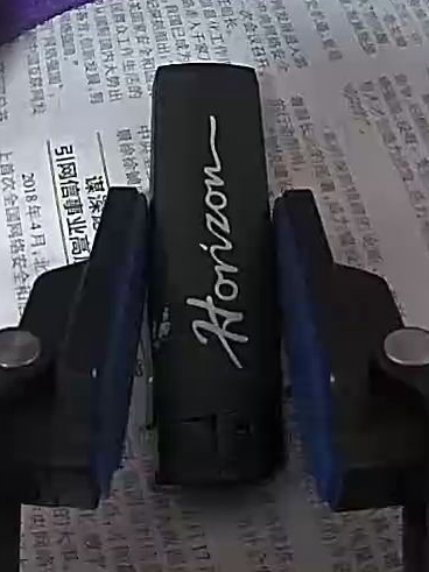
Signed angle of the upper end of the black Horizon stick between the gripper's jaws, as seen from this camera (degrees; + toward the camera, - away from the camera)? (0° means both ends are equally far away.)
-21
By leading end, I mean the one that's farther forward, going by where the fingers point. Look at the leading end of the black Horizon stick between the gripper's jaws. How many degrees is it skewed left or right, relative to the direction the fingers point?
4° left.
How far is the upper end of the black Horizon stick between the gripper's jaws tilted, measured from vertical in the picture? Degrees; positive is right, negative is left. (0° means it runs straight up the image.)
-4
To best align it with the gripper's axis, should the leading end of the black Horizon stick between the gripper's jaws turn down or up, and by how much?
Turn it 36° down.
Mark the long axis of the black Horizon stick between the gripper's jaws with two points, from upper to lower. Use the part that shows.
(202, 63) and (228, 488)
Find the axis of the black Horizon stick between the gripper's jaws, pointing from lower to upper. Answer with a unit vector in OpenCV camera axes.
x=-0.06, y=-0.95, z=0.31
